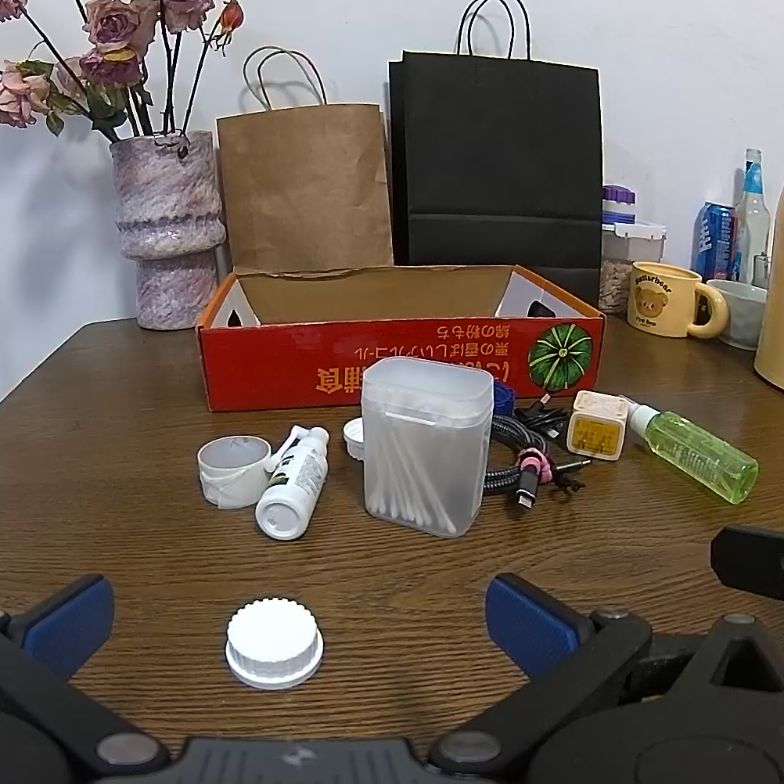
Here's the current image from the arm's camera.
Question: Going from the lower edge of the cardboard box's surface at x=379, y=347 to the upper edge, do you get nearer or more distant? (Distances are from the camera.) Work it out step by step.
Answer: Normal (right, down, forward): x=0.14, y=0.43, z=-0.89
Result: nearer

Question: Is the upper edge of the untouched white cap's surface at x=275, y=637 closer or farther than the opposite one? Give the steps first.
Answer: Normal (right, down, forward): x=0.01, y=-0.89, z=-0.46
Result: farther

